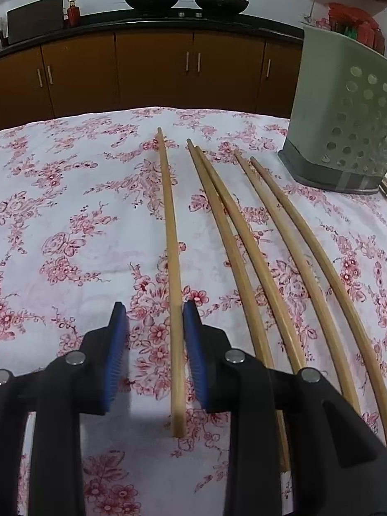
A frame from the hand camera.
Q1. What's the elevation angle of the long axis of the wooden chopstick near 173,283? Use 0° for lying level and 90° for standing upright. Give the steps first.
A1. Ends: lower 180,437; upper 162,127
Axis, upper to lower (right, down, forward): x=0.10, y=0.81, z=-0.57
Up: x=0.10, y=-0.58, z=-0.80
Result: 0°.

